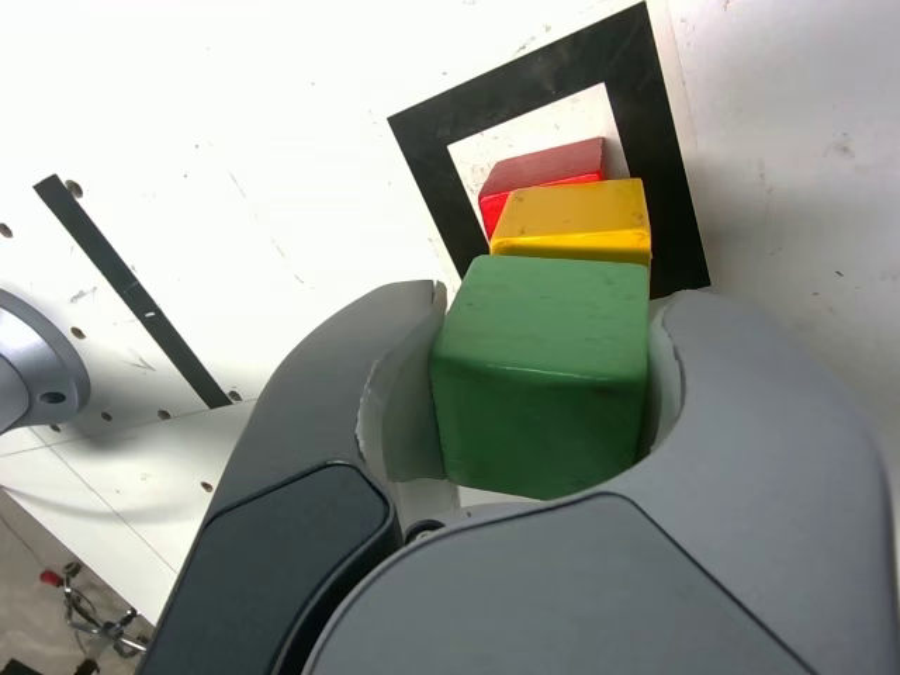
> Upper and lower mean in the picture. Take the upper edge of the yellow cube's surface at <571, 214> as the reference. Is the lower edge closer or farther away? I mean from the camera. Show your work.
Normal (right, down, forward): [-0.18, -0.80, -0.58]
Result: Closer
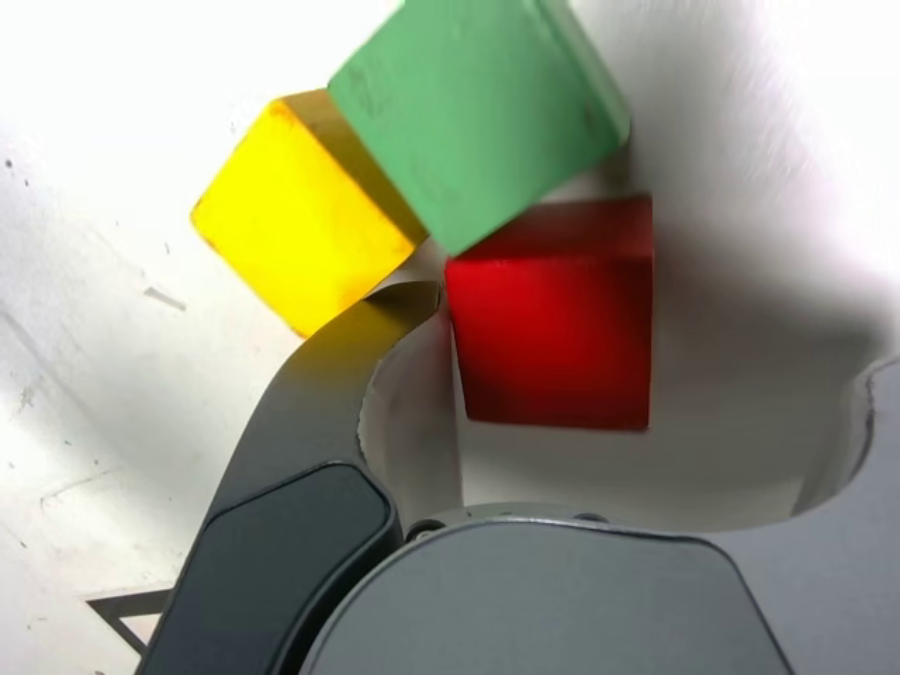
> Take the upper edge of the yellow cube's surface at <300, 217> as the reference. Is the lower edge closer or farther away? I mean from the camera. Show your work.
Normal (right, down, forward): [-0.29, 0.47, -0.83]
Result: Farther away
